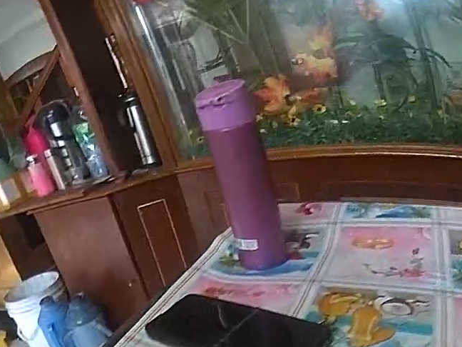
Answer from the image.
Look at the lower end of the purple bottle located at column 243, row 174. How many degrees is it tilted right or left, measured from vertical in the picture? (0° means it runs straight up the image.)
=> 14° right
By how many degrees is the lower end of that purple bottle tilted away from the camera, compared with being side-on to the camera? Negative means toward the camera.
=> 12
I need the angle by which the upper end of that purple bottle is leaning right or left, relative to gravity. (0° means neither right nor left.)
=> 0°
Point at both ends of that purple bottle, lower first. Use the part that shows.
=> column 264, row 269 and column 217, row 82
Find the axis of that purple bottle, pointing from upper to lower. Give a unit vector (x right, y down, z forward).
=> [0.22, 0.96, 0.19]
